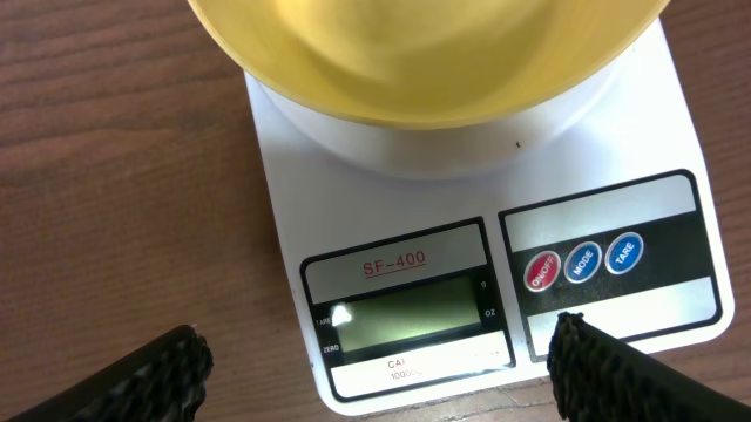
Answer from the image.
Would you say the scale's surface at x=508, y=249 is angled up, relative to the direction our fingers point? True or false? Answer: true
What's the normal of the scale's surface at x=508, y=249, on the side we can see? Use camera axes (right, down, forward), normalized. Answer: [-0.06, 0.03, -1.00]
